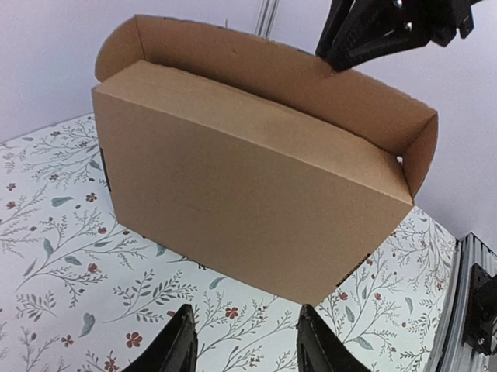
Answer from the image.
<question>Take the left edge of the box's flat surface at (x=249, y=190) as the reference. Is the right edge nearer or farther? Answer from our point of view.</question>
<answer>nearer</answer>
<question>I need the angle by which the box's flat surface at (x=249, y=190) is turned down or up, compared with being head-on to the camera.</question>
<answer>41 degrees down</answer>
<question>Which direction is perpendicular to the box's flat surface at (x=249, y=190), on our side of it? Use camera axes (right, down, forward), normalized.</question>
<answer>x=-0.28, y=0.62, z=-0.73</answer>
